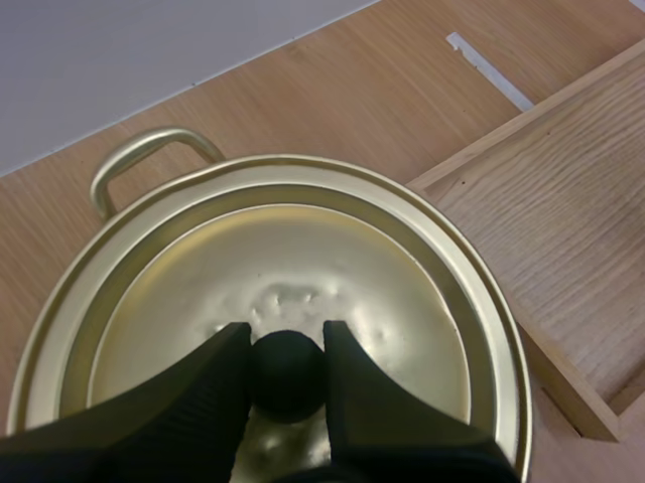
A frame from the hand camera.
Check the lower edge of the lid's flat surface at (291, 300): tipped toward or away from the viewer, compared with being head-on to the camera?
toward the viewer
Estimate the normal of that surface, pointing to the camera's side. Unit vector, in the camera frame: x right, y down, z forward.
[0.08, -0.31, -0.95]
